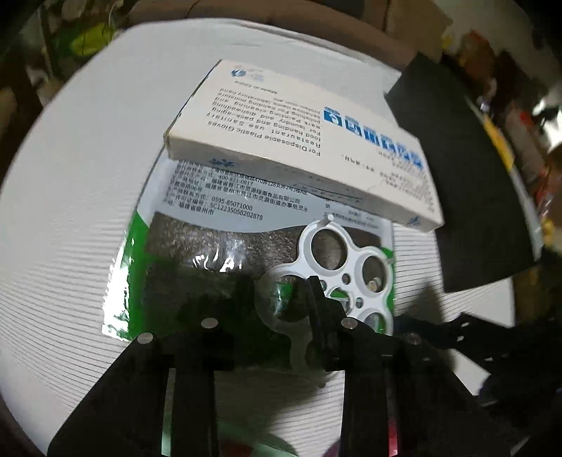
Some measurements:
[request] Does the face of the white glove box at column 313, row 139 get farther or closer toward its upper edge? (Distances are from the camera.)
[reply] Farther.
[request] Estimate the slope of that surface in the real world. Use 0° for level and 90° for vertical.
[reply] 3 deg.
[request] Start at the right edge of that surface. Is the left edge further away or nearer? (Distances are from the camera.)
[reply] Nearer.
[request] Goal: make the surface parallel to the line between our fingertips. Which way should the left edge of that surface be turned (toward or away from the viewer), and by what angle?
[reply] Turn it 17 deg away from the viewer.
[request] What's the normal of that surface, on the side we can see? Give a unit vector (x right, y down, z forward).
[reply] (0.31, -0.33, -0.89)
